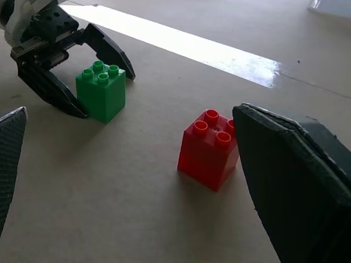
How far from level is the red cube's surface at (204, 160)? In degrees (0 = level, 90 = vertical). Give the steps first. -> Normal (right, down, forward): x=-0.50, y=0.47, z=-0.72
Up: x=0.12, y=-0.73, z=-0.68
Result: 85°
